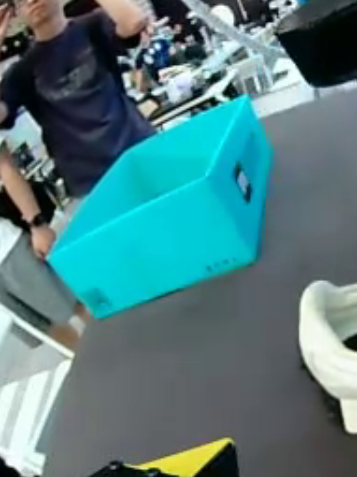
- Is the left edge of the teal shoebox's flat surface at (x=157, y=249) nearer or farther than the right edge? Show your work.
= Normal (right, down, forward): [-0.21, 0.60, -0.78]
Result: Farther.
